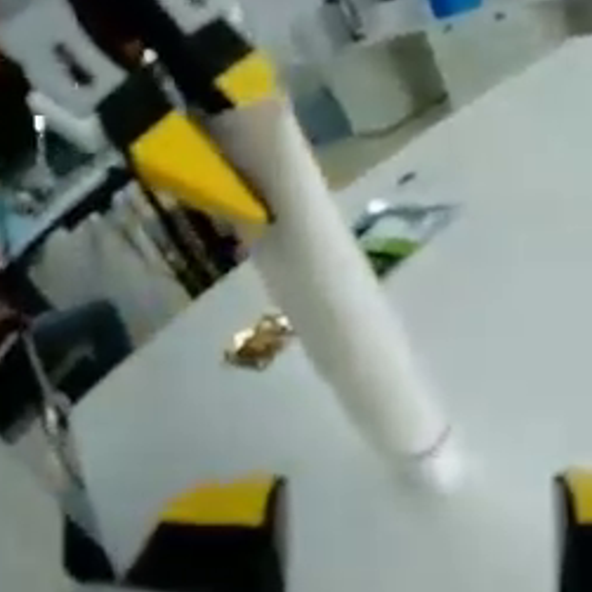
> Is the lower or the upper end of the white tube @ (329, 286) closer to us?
The upper end.
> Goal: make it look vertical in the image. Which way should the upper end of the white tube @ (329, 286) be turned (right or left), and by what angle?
Turn it right by 26°.
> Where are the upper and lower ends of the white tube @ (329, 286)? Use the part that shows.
(248, 104) and (420, 464)
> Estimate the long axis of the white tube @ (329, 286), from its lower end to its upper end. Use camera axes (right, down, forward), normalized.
(-0.42, -0.83, -0.37)
